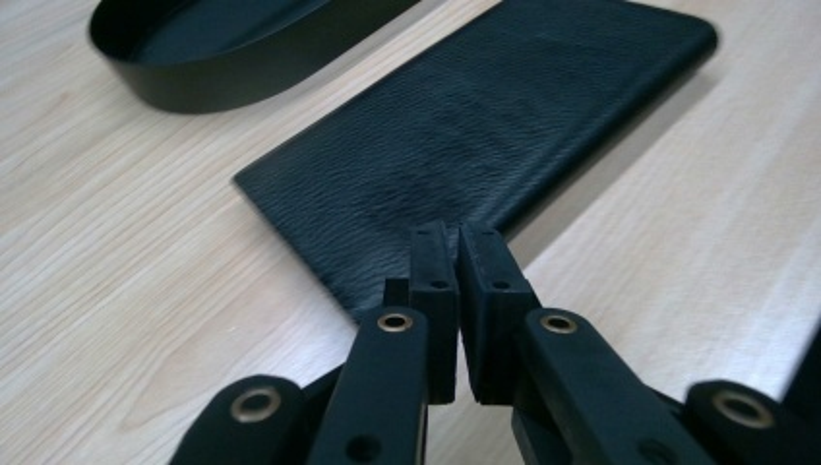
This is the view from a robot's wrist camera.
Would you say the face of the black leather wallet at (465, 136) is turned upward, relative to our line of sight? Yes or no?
yes
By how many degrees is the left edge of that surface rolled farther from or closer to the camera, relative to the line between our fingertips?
farther by 8°
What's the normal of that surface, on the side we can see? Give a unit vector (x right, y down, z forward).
x=-0.15, y=-0.55, z=-0.82
